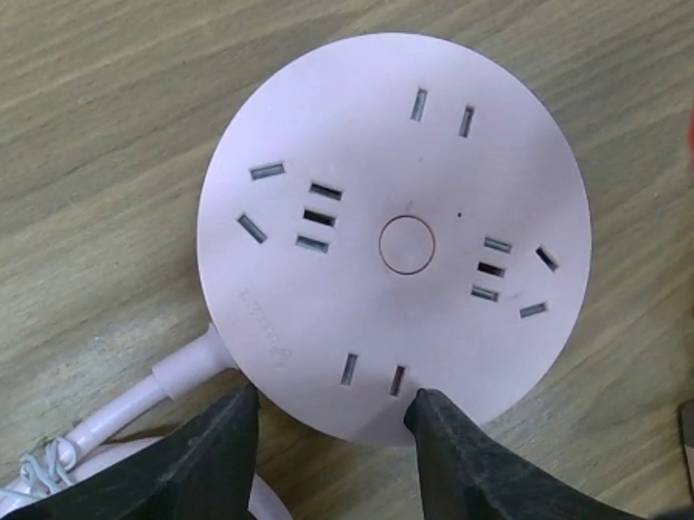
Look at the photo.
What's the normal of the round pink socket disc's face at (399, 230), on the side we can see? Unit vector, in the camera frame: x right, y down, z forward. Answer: [0.16, -0.05, -0.99]
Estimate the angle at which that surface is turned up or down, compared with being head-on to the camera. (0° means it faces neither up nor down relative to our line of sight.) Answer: 6° up
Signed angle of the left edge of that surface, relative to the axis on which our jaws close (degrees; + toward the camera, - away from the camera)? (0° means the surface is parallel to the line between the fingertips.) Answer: 11
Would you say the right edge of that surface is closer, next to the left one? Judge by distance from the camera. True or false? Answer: false
